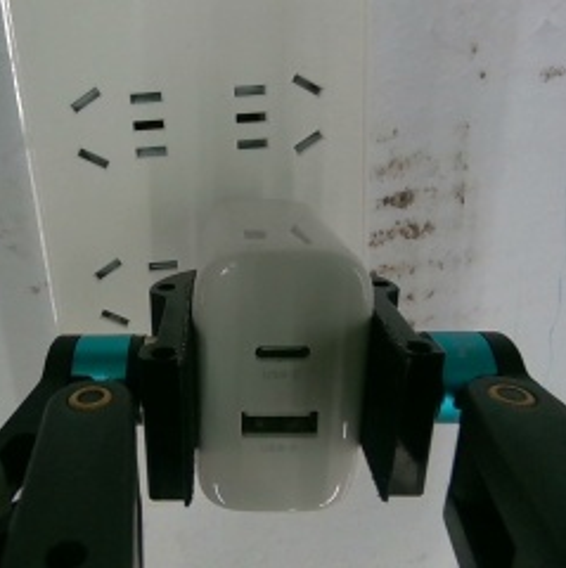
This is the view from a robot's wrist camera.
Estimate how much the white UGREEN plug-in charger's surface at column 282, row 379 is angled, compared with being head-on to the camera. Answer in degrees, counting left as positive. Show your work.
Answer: Normal (right, down, forward): (0.15, 0.26, -0.96)
Result: -9
